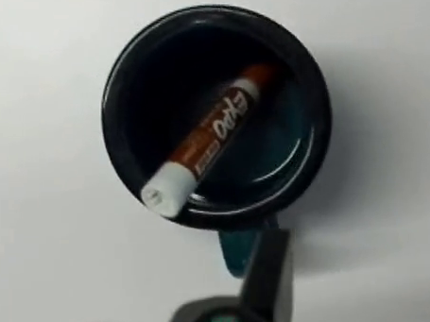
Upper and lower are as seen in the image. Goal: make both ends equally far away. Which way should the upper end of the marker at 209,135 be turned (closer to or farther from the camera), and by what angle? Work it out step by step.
Ends: upper 265,61; lower 153,211
Axis, lower to upper (right, down, forward): x=0.43, y=-0.61, z=0.67
Result: Turn it closer to the camera by 44 deg.
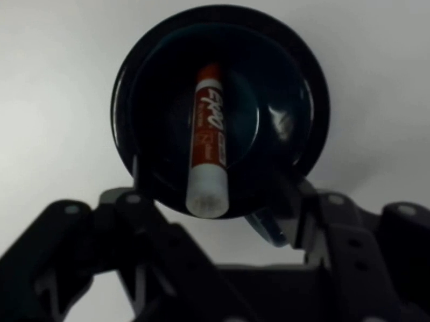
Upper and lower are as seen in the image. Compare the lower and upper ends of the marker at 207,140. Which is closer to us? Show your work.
Ends: upper 208,63; lower 207,218
Axis, lower to upper (right, down, forward): x=-0.01, y=-0.71, z=0.71
Result: Lower.
